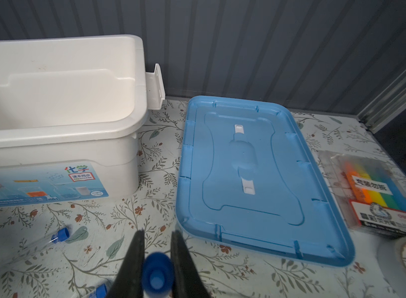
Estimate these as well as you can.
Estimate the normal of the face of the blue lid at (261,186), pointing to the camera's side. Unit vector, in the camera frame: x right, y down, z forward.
[0.18, -0.65, -0.74]
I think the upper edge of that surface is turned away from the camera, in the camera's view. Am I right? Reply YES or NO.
YES
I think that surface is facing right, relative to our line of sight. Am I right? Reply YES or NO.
YES
